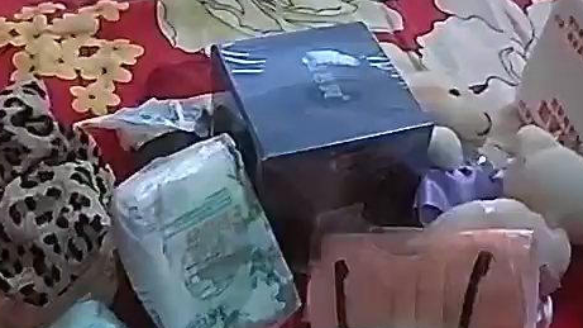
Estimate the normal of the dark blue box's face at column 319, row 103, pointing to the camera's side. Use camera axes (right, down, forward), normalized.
x=0.07, y=-0.69, z=-0.72
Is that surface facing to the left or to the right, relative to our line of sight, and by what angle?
8 degrees right
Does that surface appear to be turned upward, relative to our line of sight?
yes
